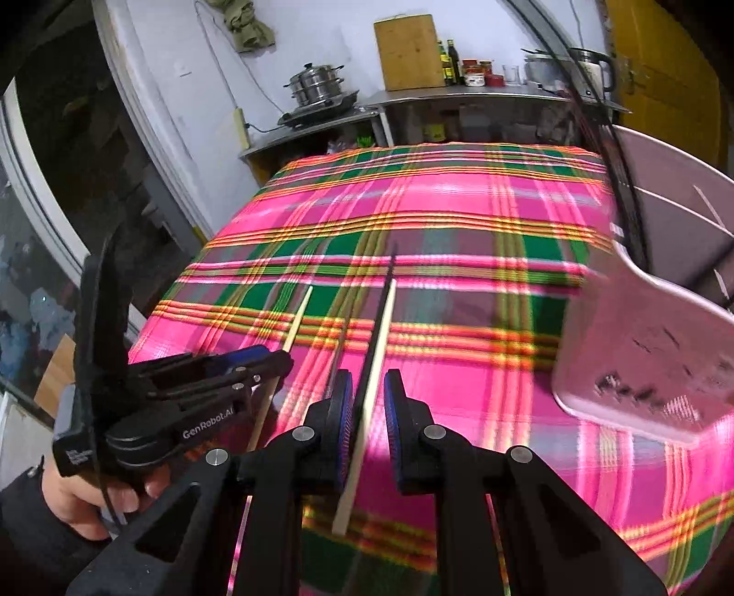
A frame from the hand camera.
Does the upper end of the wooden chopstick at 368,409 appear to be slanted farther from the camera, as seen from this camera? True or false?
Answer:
True
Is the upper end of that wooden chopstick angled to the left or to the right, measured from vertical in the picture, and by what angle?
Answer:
12 degrees to the right
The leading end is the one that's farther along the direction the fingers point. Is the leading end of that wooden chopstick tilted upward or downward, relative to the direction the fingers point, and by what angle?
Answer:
37 degrees upward
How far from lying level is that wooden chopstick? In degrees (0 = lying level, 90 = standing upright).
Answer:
0 degrees
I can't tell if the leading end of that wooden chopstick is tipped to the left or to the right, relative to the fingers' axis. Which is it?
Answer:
To the right
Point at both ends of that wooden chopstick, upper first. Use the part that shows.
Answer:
393,278 and 339,535
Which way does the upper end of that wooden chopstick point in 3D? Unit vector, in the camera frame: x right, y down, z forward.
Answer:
(0.19, -0.75, 0.63)
